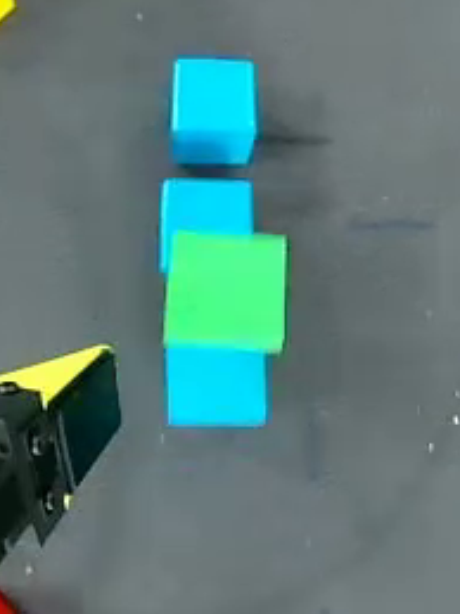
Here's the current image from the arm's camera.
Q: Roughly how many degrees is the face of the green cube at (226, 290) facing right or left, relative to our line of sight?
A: 3° right
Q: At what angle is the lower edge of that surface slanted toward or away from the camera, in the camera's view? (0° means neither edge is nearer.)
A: 7° toward
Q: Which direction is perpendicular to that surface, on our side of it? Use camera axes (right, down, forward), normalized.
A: x=0.06, y=-0.09, z=-0.99
